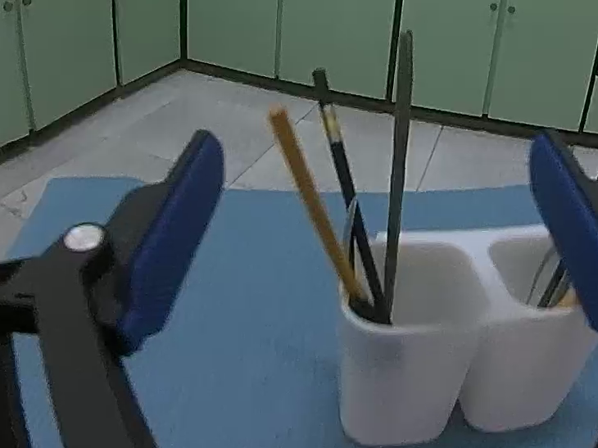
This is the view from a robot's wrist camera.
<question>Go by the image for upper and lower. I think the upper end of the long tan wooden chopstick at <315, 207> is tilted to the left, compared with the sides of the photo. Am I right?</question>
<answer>yes</answer>
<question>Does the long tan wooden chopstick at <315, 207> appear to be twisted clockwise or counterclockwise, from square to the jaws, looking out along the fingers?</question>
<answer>counterclockwise</answer>
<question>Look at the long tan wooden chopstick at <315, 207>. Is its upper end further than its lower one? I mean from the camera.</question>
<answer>no</answer>
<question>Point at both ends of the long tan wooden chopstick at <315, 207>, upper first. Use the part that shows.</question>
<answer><273, 107> and <360, 306></answer>
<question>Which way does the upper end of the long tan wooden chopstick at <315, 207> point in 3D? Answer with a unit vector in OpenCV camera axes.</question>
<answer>x=-0.32, y=-0.70, z=-0.63</answer>
